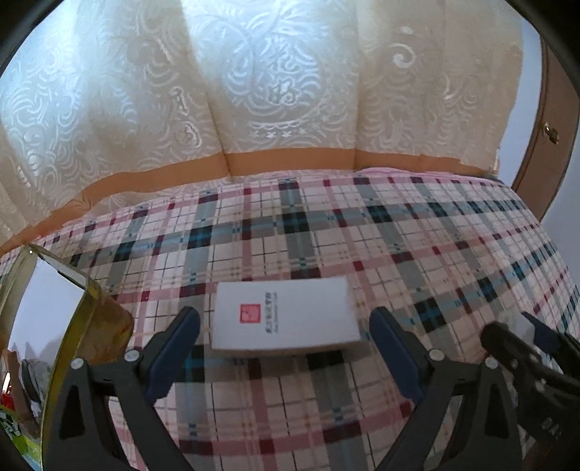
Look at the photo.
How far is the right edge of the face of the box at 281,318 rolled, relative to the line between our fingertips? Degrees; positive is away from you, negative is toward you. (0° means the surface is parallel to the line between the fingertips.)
-2

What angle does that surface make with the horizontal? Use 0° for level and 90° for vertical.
3 deg

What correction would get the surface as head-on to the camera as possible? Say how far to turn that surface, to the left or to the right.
turn it to the right by 2 deg

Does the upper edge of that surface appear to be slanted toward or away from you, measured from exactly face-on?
away from me

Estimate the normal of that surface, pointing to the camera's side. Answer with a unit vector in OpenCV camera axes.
[0.00, -0.65, -0.76]

